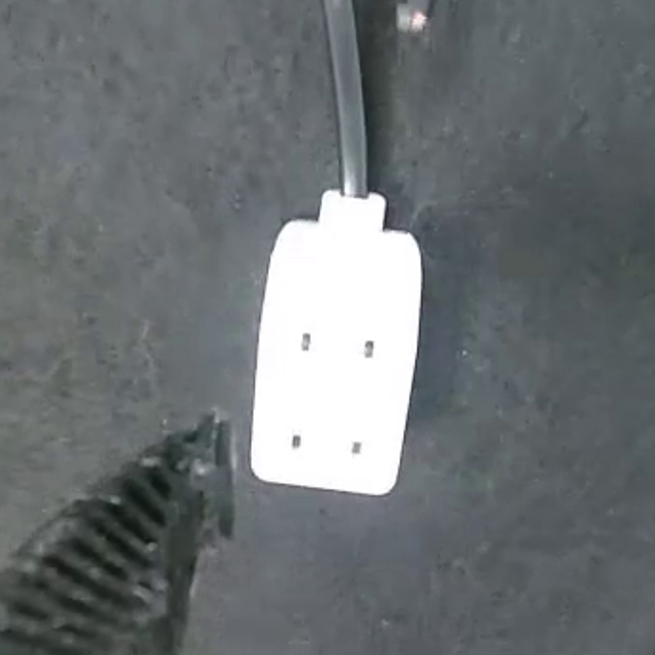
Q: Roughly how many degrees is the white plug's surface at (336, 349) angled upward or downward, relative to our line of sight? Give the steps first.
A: Normal (right, down, forward): x=-0.04, y=0.39, z=-0.92
Result: Downward by 24°.
